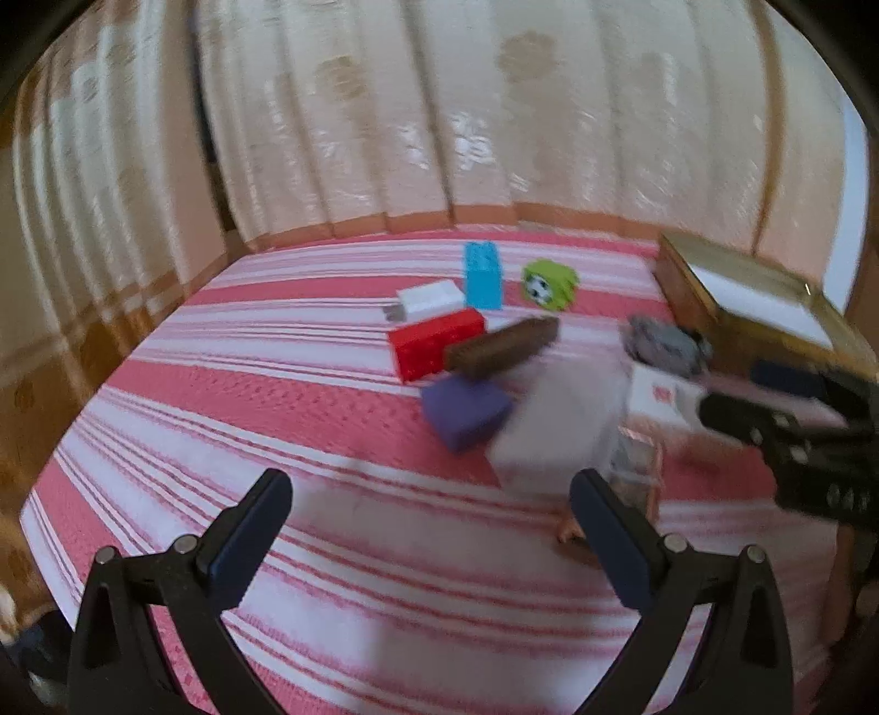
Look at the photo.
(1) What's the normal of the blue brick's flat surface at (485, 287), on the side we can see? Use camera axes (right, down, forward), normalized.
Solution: (-0.02, 0.61, -0.80)
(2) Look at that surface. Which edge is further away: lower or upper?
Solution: Lower.
